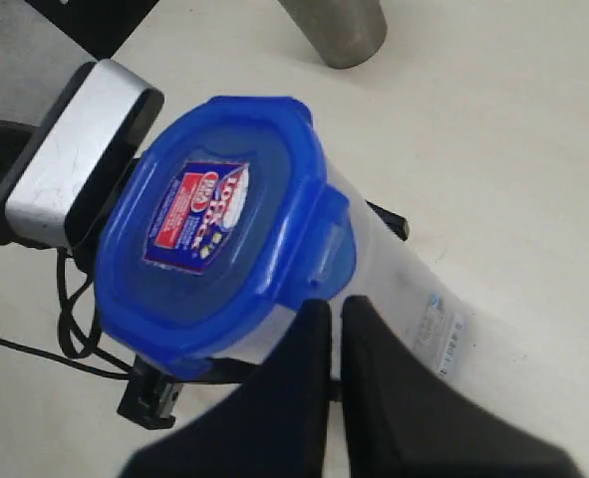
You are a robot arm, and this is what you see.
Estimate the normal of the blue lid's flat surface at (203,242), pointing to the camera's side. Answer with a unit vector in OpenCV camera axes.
x=-0.52, y=-0.36, z=-0.77
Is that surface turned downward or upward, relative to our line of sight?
up
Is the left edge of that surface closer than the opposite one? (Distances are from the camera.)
no
